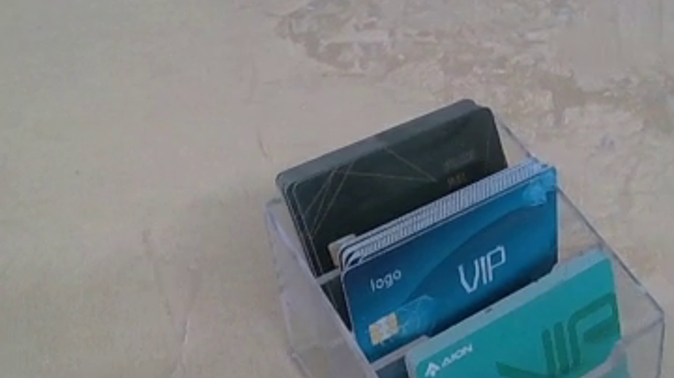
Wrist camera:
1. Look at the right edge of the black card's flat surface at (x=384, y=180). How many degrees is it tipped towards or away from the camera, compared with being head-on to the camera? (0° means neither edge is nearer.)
28 degrees away from the camera.
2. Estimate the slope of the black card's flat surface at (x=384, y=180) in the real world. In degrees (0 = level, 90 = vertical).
49 degrees.
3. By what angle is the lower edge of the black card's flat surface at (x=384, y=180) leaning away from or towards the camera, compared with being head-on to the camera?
0 degrees.
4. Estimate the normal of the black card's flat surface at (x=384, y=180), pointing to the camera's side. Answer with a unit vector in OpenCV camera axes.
x=0.41, y=0.01, z=-0.91
